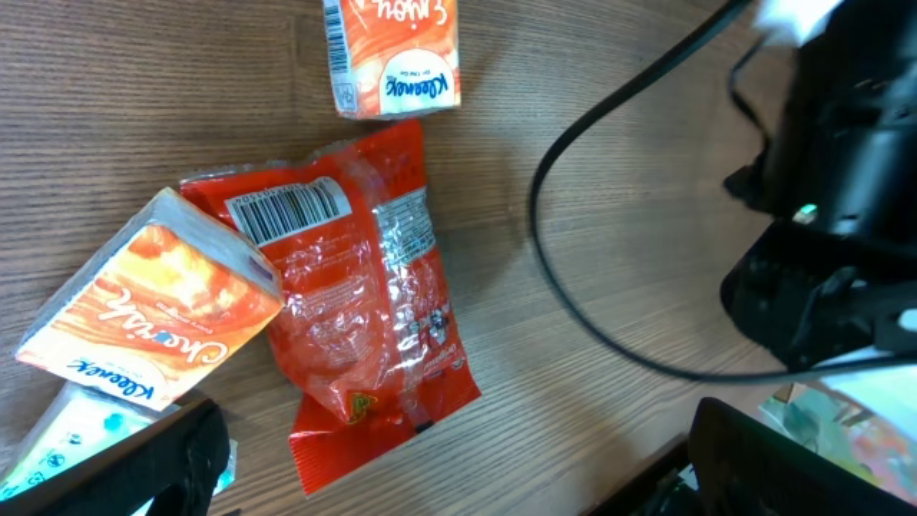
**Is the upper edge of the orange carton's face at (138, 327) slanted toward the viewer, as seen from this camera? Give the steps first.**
Normal (right, down, forward): (0.29, 0.48, -0.83)
Result: yes

